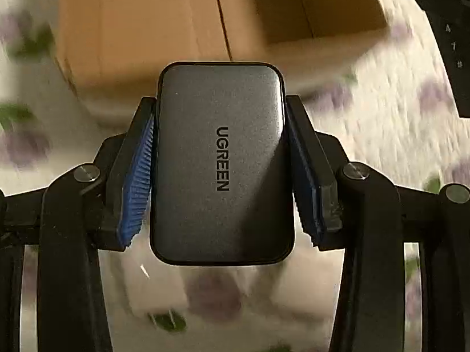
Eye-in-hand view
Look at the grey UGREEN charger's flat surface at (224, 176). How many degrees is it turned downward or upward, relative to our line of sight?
8° up
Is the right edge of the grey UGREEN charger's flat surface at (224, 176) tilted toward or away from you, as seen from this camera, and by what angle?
1° toward
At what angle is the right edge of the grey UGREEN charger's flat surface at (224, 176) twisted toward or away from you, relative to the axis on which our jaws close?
3° toward
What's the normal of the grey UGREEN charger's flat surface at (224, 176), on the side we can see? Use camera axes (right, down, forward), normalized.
[0.01, -0.15, -0.99]
